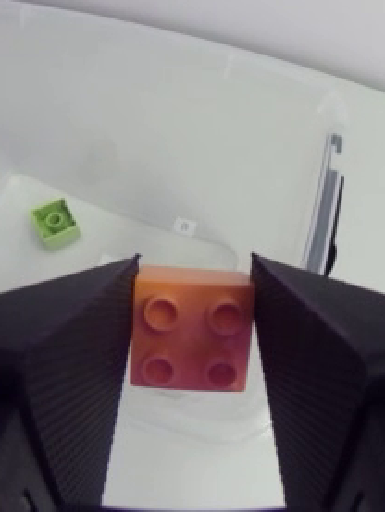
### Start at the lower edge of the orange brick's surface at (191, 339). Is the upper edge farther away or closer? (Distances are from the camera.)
closer

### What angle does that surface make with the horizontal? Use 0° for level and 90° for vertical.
37°

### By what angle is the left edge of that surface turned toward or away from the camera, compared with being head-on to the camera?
0°

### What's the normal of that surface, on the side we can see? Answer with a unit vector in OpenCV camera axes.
[0.00, 0.21, -0.98]

